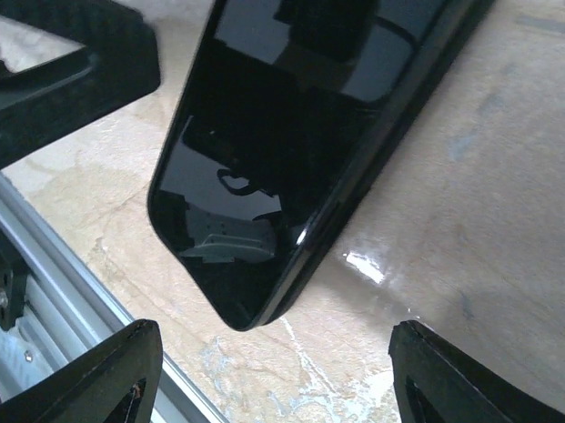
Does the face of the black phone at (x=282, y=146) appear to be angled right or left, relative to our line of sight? left
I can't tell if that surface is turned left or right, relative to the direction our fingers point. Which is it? left
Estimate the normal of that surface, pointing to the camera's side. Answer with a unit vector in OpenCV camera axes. x=-0.54, y=0.12, z=-0.83
